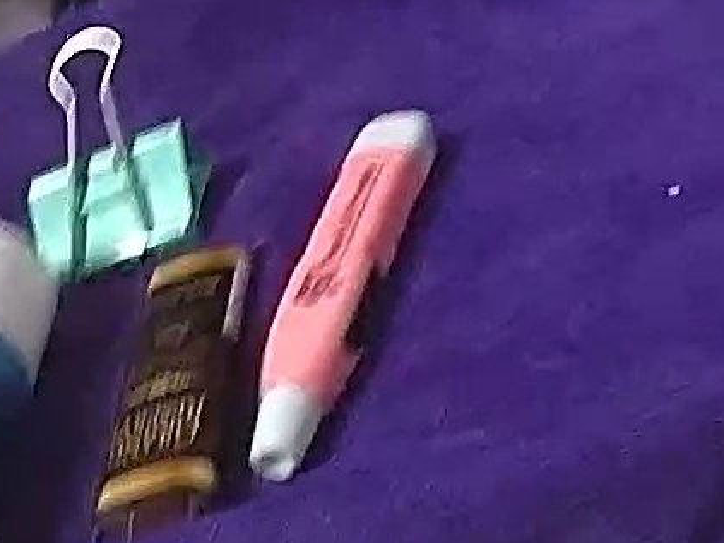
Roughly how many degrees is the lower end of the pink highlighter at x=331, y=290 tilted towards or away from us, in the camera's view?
towards us by 43 degrees
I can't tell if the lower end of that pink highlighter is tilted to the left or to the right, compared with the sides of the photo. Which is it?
to the left
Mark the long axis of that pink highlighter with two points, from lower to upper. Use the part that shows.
x=262, y=478 and x=414, y=109
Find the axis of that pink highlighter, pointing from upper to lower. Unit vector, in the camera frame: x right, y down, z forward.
x=-0.26, y=0.68, z=-0.68
